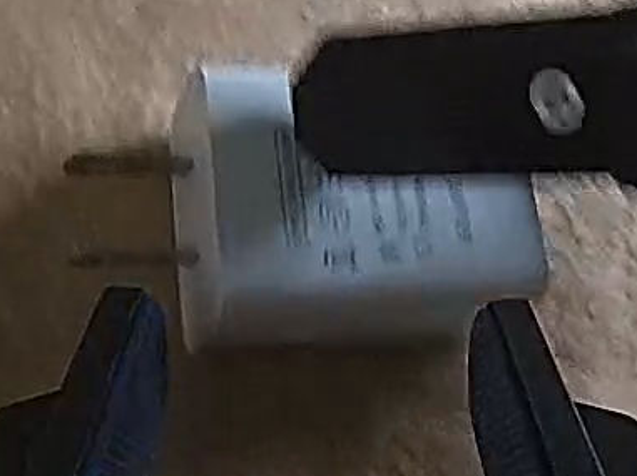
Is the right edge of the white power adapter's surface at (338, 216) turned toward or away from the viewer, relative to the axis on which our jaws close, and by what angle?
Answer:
12° away from the viewer
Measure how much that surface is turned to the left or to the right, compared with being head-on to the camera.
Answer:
14° to the right
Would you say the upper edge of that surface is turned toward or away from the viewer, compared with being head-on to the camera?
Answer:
Away from the viewer
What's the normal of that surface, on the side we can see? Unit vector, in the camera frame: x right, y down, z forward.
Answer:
(0.22, -0.24, -0.94)
